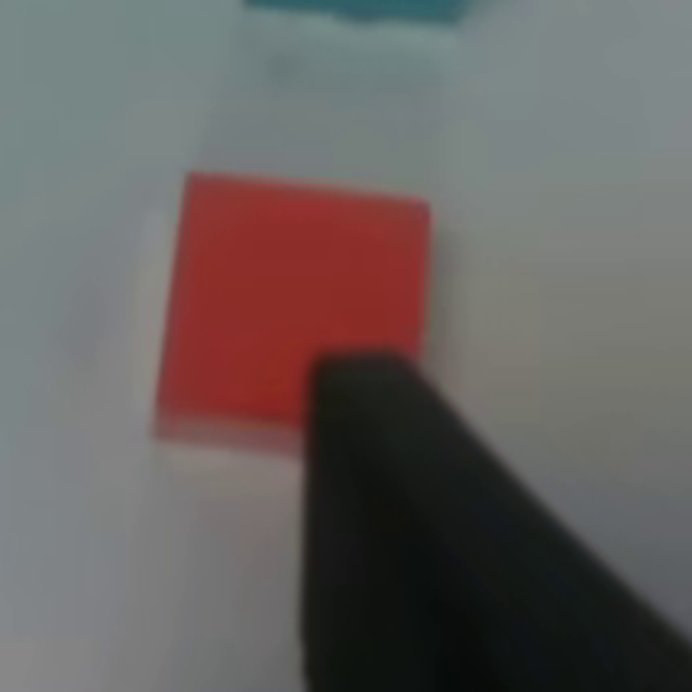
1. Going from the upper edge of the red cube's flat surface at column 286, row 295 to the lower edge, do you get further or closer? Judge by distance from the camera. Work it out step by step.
Normal (right, down, forward): (0.12, -0.12, -0.99)
Result: Closer
